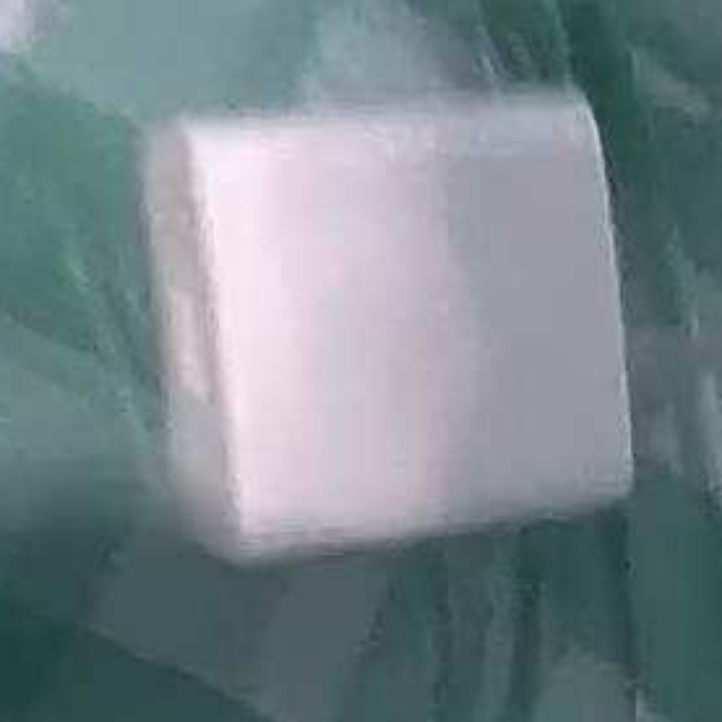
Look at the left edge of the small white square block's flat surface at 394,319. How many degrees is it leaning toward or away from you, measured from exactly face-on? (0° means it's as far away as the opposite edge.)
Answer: 22 degrees toward
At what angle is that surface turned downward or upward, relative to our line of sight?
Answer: 1 degree down
